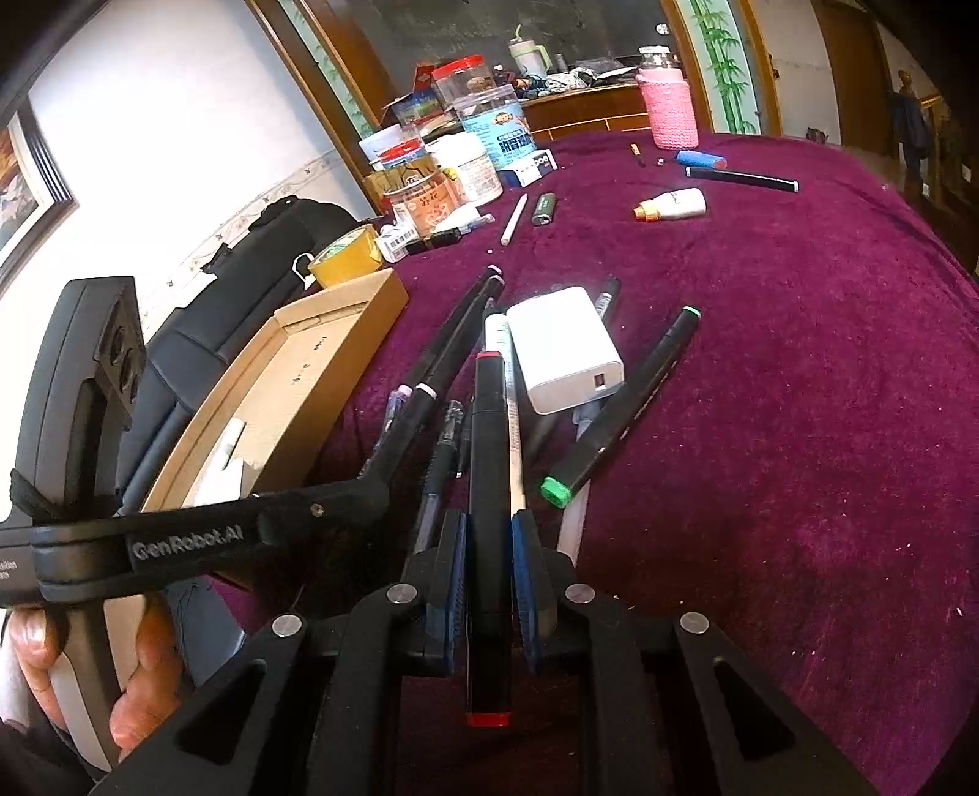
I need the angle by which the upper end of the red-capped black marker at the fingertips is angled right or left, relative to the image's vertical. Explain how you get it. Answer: Ends: upper [492, 320]; lower [486, 727]
Result: 1 degree right.
